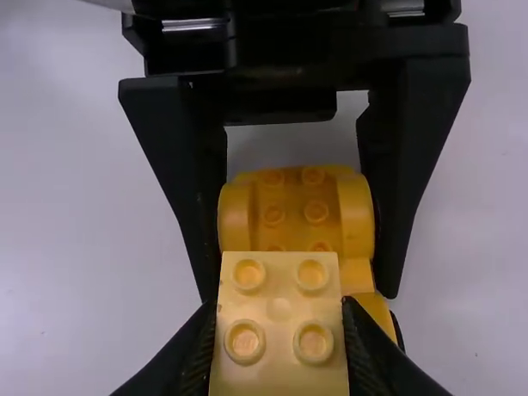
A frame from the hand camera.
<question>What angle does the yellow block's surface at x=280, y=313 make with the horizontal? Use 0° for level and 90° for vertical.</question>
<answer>4°</answer>
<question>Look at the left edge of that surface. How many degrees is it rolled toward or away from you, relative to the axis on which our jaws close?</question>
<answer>0°</answer>
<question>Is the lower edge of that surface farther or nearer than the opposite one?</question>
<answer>Nearer</answer>
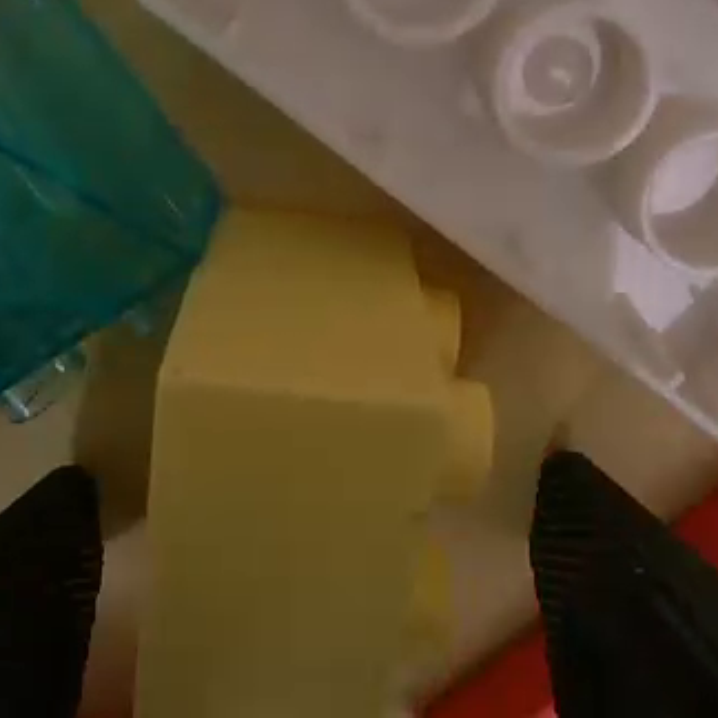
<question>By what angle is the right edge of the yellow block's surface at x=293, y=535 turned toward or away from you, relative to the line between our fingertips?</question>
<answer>Toward me by 2°</answer>
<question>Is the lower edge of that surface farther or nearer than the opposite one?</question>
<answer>Farther</answer>
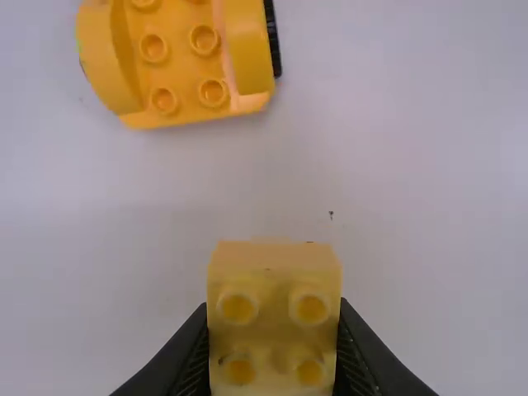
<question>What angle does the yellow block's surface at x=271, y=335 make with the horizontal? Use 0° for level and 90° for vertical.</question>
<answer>8°</answer>
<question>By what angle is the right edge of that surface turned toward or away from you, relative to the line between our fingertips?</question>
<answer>0°</answer>
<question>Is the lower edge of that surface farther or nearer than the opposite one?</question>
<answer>Farther</answer>
